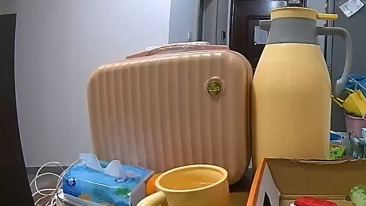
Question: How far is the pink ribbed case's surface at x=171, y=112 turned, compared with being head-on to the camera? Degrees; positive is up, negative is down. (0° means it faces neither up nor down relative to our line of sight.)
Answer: -9

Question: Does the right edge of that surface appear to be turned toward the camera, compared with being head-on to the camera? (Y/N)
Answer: Y

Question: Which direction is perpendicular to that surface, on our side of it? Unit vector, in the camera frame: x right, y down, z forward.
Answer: [-0.32, 0.11, -0.94]

